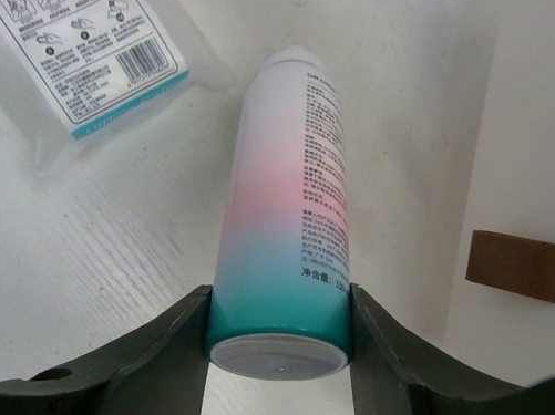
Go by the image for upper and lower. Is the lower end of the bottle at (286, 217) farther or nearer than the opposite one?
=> Nearer
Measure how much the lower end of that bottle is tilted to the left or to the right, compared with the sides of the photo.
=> 3° to the left
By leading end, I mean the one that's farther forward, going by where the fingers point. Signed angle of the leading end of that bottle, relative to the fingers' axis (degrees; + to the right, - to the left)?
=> 1
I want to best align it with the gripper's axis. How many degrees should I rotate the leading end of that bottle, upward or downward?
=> Turn it 6° downward
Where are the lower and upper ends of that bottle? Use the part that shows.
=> (278, 379) and (295, 46)
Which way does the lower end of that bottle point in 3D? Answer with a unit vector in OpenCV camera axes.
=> (-0.05, 0.79, -0.61)
